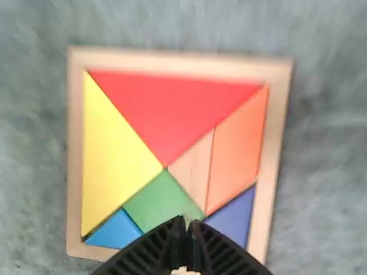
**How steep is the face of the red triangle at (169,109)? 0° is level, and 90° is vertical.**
1 deg

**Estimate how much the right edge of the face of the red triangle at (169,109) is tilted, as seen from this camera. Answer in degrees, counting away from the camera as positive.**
-19

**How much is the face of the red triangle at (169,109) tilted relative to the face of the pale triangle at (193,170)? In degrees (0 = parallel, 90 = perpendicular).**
1 deg

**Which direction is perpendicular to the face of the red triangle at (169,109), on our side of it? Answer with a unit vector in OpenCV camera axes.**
(-0.28, 0.06, -0.96)

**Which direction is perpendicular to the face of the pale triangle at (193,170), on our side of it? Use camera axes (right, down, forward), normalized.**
(-0.28, 0.08, -0.96)

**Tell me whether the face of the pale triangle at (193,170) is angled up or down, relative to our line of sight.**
down

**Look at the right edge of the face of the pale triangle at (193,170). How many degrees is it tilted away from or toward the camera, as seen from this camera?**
15 deg toward the camera

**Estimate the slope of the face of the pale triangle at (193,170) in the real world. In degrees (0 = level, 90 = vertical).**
0 deg

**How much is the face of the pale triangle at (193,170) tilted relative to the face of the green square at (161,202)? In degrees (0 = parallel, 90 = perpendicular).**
1 deg

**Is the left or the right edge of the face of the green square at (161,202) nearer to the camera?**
the right edge

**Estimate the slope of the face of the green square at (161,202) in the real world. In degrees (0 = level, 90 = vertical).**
1 deg

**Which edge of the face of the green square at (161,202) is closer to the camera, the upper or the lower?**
the upper edge

